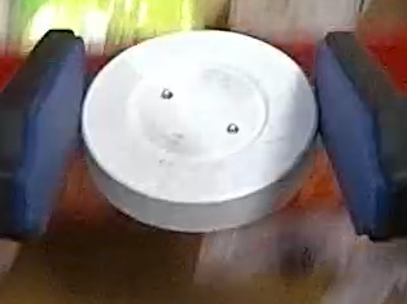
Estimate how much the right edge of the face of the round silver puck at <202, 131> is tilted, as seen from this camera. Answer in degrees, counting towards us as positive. 3
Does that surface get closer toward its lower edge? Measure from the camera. Yep
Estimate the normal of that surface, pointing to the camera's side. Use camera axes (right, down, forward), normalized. (-0.05, -0.50, -0.86)
